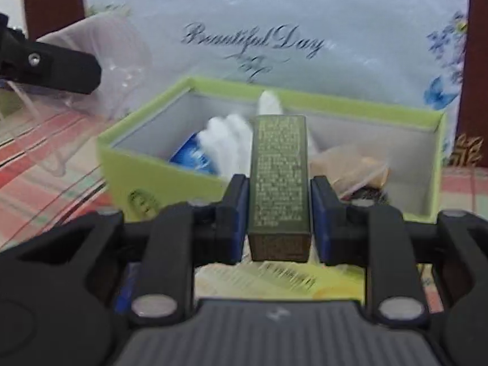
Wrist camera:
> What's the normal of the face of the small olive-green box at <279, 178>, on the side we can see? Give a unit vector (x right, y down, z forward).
[-0.12, -0.53, -0.84]
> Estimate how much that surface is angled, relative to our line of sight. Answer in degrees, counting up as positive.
33
